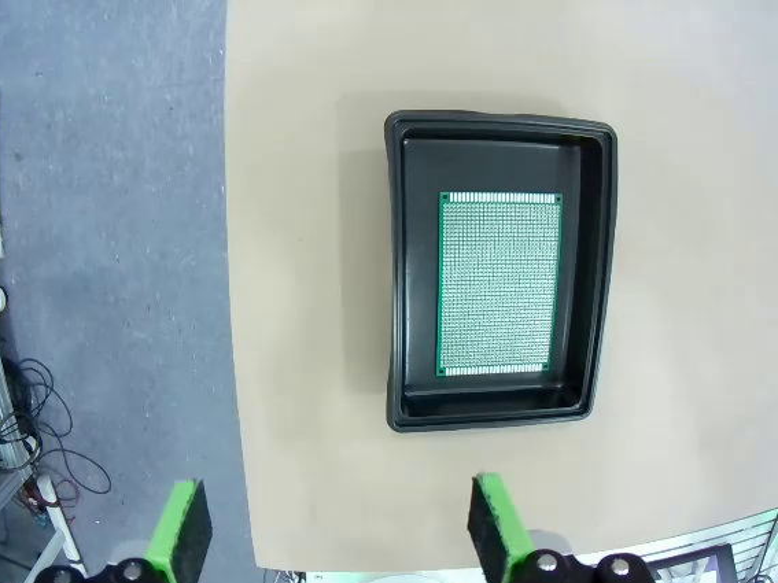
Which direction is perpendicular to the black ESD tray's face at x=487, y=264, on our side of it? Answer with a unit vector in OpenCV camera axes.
x=0.08, y=0.27, z=-0.96
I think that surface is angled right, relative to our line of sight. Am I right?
Yes
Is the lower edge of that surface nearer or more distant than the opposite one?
More distant
